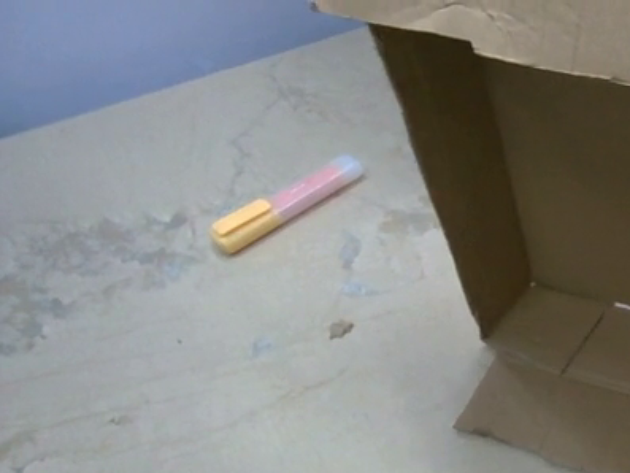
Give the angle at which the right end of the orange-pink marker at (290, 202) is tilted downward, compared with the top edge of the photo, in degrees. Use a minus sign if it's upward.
-28
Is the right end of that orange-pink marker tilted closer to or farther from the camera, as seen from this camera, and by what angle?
farther by 15°
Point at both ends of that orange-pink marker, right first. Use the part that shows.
(360, 164) and (215, 242)
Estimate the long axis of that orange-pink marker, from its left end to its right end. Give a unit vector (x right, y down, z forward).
[0.81, -0.53, 0.25]
